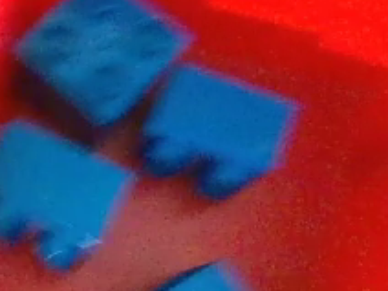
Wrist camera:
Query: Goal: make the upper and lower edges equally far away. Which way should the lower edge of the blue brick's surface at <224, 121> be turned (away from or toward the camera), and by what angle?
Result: Turn it 15 deg away from the camera.
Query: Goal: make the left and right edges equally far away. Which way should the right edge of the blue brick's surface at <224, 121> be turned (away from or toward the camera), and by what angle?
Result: Turn it 16 deg toward the camera.
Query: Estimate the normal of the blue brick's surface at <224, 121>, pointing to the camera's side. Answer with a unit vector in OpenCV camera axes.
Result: (0.24, -0.21, -0.95)
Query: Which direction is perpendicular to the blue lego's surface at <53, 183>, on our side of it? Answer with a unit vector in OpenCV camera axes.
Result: (0.22, -0.18, -0.96)
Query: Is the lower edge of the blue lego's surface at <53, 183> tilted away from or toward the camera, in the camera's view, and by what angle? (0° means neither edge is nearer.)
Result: 7 deg toward the camera.
